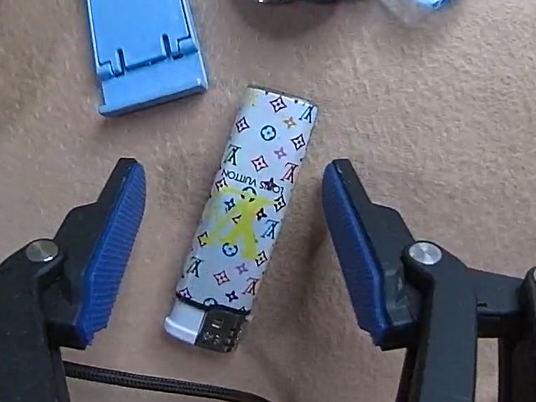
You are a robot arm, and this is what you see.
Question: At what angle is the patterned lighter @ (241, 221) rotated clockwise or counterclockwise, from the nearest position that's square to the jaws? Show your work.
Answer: Ends: upper (282, 93); lower (196, 346)
Axis, lower to upper (right, down, forward): x=0.30, y=-0.95, z=-0.08
Fingers: x=-0.08, y=-0.56, z=0.83
Result: 20 deg clockwise

